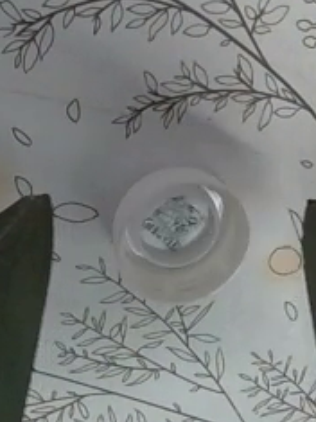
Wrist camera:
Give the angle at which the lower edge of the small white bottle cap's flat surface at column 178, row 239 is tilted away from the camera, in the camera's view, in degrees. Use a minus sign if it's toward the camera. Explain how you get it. Normal (right, down, forward): [0.15, 0.39, -0.91]
Result: 25
